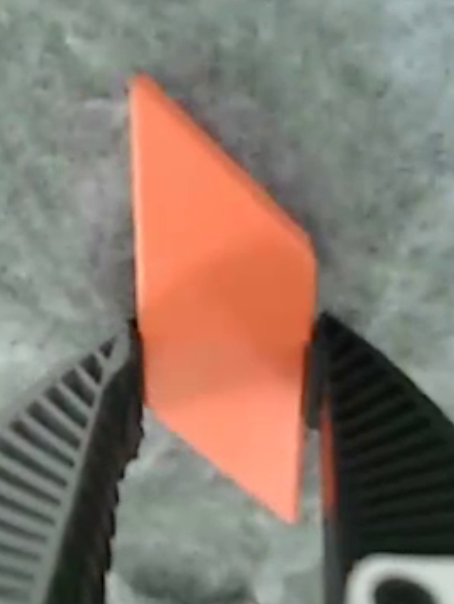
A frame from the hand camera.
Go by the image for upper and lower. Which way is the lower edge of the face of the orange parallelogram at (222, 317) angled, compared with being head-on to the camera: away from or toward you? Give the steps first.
Normal (right, down, forward): x=-0.08, y=0.46, z=-0.88
Result: away
